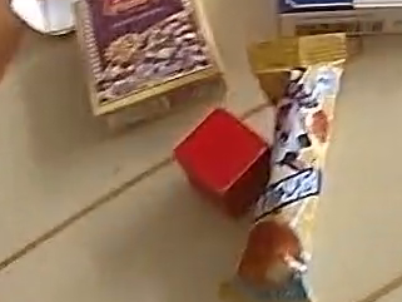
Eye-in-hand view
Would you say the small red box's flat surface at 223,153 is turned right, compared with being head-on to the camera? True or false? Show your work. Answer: Normal (right, down, forward): [-0.22, -0.40, -0.89]
Result: False.
